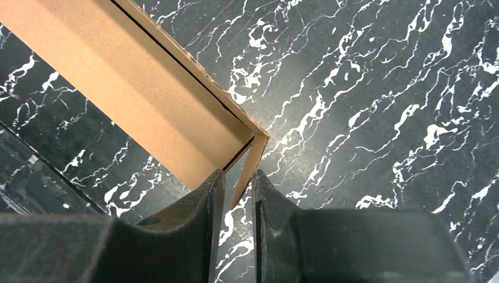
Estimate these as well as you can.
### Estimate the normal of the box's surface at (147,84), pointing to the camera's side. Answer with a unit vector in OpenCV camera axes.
[0.06, 0.06, -1.00]

